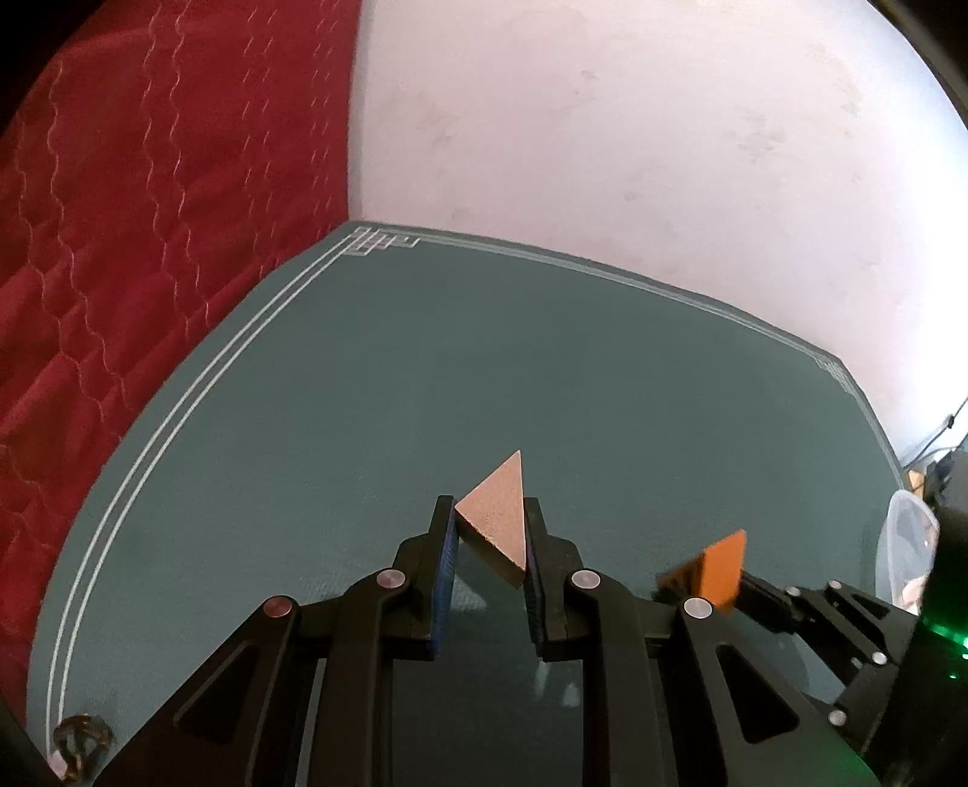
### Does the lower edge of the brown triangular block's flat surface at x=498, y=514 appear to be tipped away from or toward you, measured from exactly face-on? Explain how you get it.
Normal (right, down, forward): (-0.07, -0.70, -0.71)
Result: toward me

